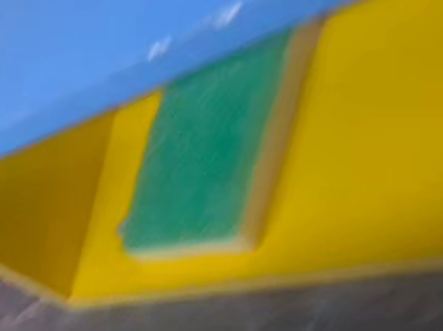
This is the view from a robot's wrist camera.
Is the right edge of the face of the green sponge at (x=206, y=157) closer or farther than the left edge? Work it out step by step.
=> Normal (right, down, forward): (-0.61, -0.44, -0.66)
Result: Closer.
